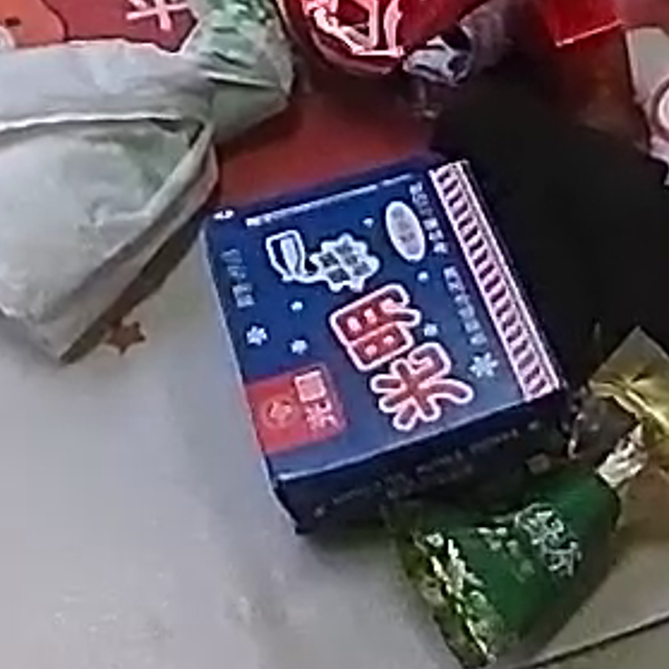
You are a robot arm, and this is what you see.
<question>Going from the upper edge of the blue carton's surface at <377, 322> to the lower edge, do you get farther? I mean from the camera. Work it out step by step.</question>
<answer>Normal (right, down, forward): x=-0.12, y=-0.48, z=-0.87
Result: no</answer>
